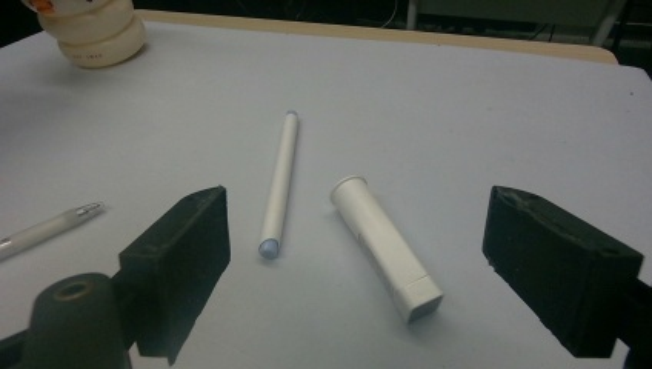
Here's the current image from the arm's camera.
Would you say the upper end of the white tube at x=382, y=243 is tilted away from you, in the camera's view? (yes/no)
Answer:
Yes
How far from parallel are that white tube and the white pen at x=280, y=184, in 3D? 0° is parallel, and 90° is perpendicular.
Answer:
24 deg
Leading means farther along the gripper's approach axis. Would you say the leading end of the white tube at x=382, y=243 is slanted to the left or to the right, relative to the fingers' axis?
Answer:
Left
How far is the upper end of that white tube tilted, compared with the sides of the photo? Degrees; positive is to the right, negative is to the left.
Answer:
-33
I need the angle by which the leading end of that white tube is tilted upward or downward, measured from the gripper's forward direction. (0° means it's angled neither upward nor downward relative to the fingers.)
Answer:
27 deg up
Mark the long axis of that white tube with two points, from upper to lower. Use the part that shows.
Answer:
x=341, y=180 and x=428, y=313
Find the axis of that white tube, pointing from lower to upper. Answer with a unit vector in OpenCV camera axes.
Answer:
[-0.39, -0.64, 0.66]
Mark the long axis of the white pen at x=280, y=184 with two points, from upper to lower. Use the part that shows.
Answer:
x=293, y=111 and x=267, y=259
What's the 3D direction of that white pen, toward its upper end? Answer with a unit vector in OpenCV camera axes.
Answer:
[0.03, -0.71, 0.71]
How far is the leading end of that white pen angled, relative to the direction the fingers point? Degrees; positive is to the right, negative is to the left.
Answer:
2
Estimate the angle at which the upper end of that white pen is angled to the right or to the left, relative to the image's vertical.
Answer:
10 deg right
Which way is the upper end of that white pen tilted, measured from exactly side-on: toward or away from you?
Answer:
Away
